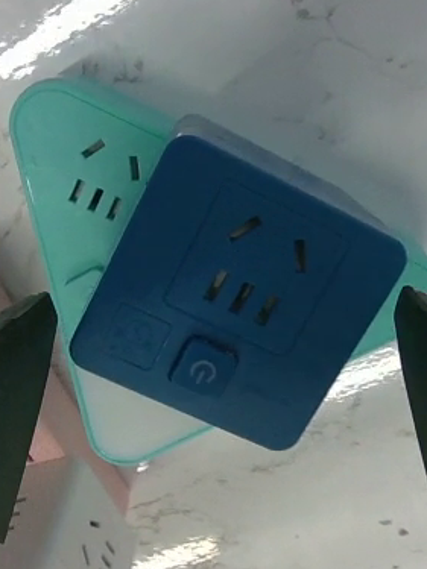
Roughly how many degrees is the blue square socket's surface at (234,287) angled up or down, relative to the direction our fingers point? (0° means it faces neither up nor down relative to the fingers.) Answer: up by 36°
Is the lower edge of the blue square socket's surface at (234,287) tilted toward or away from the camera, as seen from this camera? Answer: away
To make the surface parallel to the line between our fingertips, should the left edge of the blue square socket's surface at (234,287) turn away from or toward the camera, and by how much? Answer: turn it away from the camera by 3°
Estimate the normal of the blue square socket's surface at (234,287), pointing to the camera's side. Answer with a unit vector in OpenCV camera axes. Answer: x=0.02, y=0.33, z=-0.94
